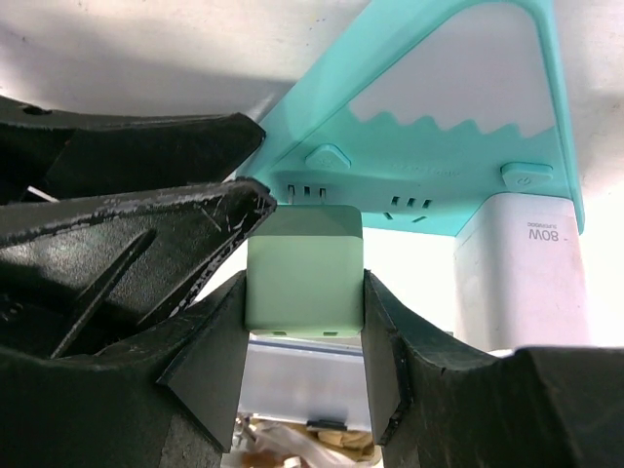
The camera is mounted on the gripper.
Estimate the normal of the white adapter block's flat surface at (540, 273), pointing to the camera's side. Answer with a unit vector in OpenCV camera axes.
(0.02, -0.34, -0.94)
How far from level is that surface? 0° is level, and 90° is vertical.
75 degrees
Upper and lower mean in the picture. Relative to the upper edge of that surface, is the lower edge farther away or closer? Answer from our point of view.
closer
